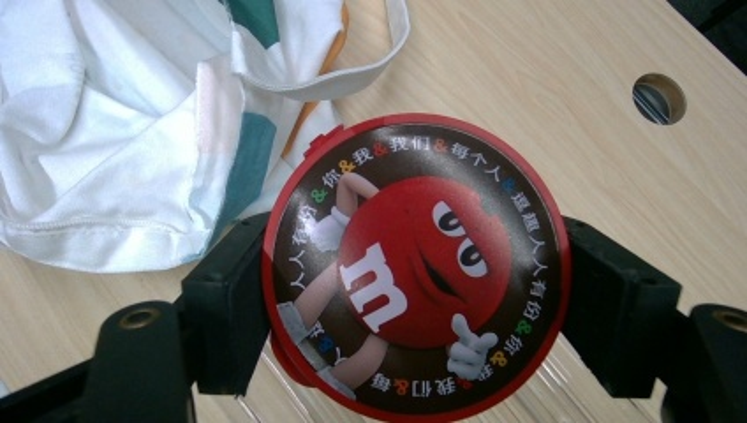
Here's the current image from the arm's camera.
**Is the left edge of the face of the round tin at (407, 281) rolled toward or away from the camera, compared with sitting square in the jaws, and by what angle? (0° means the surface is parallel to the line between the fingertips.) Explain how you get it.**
Normal (right, down, forward): (0.04, -0.03, -1.00)
Line between the fingertips: (1.00, 0.01, 0.01)
Result: 2° toward

